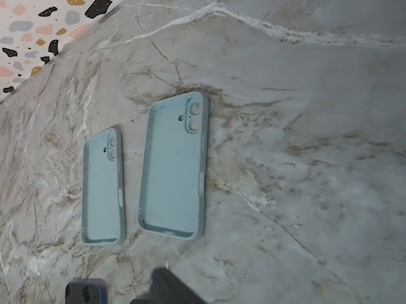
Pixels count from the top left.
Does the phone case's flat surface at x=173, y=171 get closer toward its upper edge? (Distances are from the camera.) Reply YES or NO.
NO
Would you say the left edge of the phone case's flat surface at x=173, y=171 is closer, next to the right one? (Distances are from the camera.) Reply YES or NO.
NO
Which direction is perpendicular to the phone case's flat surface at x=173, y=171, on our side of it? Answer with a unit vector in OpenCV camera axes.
x=-0.55, y=-0.27, z=-0.79
